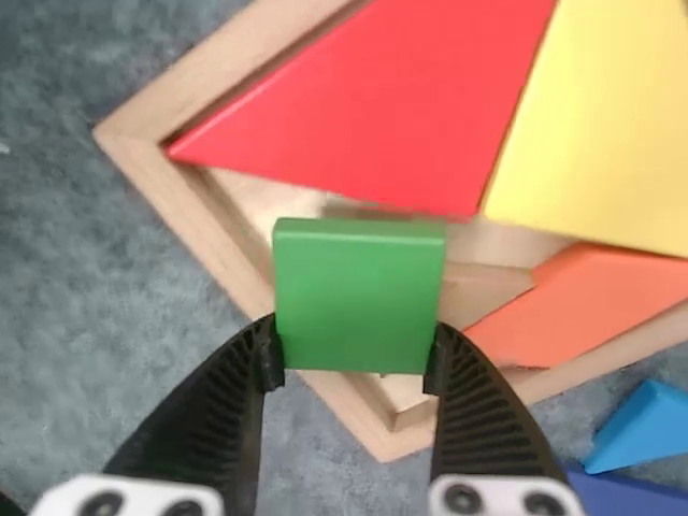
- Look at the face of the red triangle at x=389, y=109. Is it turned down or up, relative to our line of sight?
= Down.
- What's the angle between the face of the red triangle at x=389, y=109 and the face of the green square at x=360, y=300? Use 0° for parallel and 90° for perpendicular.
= 1 deg.
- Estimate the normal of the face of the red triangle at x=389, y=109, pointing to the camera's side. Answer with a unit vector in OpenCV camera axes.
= x=-0.05, y=0.48, z=-0.88
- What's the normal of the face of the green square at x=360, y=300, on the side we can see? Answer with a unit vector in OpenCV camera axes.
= x=-0.06, y=0.49, z=-0.87
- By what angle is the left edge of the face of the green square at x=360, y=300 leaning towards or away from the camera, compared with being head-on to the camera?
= Away by 2 deg.
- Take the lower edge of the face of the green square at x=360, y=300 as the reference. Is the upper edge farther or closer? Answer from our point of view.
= Closer.
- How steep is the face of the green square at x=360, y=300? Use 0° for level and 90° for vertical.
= 2 deg.
